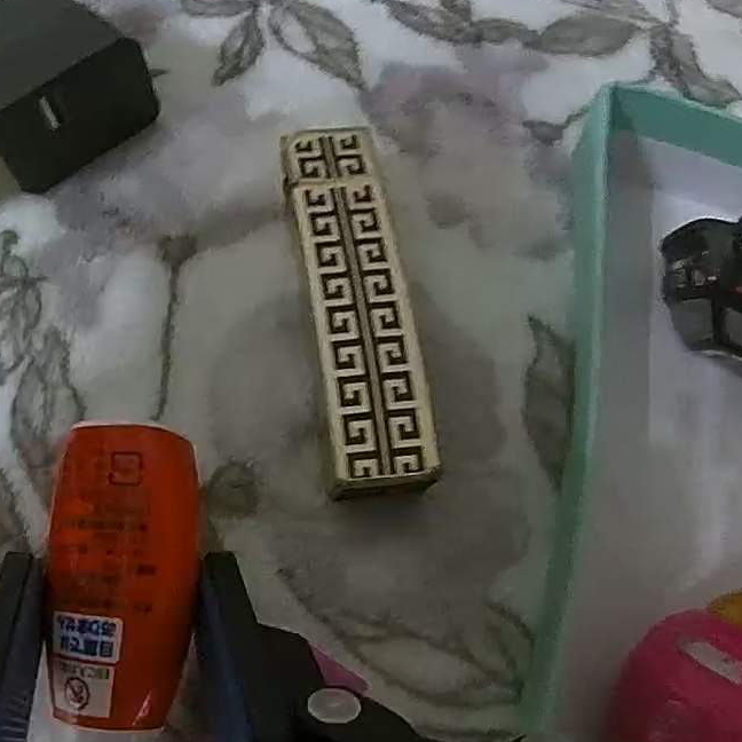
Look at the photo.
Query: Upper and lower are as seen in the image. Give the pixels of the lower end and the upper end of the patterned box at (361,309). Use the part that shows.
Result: (393,495) and (316,126)
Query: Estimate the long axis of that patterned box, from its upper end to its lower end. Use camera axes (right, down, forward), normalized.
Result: (0.17, 0.93, -0.33)
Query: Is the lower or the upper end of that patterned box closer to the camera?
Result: lower
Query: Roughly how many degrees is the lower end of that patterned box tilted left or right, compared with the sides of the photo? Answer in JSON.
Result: {"direction": "right", "degrees": 12}
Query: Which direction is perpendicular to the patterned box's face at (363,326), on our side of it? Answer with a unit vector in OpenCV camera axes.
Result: (0.14, -0.35, -0.93)
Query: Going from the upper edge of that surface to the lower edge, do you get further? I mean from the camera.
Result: no
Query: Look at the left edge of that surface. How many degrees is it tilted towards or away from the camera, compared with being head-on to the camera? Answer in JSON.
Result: {"direction": "towards", "degrees": 8}
